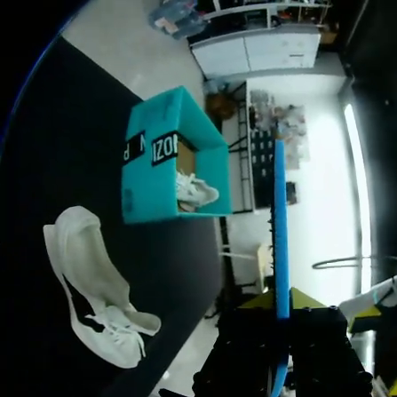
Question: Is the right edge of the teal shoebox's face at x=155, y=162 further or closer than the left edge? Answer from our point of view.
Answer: Closer

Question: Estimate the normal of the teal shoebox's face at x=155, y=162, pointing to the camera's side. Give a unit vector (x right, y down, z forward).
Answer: x=-0.44, y=-0.07, z=-0.90

